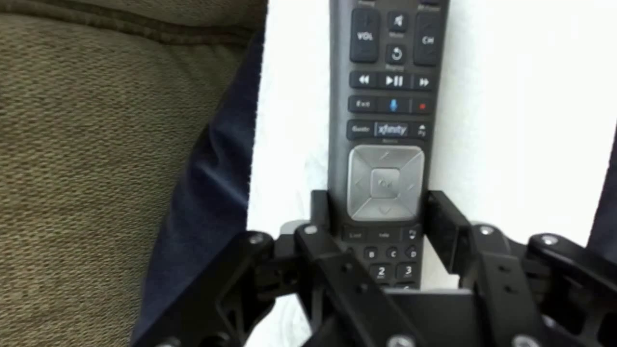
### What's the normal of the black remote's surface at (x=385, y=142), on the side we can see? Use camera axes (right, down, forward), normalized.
(0.12, 0.20, -0.97)

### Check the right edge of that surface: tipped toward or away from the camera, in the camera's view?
Away from the camera.

